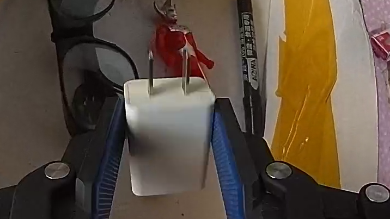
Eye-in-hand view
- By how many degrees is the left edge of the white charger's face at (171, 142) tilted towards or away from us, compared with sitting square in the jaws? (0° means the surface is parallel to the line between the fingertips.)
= 2° towards.
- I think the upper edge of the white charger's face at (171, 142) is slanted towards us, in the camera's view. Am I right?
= Yes.
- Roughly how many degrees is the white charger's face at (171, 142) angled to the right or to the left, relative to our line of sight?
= 5° right.
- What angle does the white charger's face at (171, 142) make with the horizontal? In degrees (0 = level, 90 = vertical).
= 51°.
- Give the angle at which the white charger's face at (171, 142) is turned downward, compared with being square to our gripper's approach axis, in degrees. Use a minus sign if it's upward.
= 6
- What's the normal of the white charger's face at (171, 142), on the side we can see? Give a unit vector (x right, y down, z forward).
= (0.13, 0.59, -0.80)
